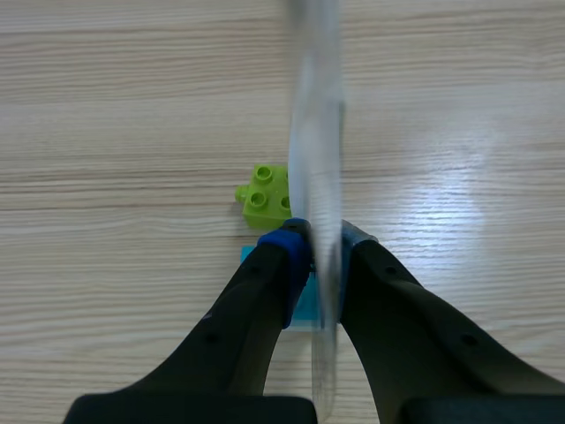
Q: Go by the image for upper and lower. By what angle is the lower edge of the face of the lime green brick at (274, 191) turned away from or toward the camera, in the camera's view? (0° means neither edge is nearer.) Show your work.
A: Normal (right, down, forward): x=0.03, y=-0.46, z=-0.89
Result: toward the camera by 31 degrees
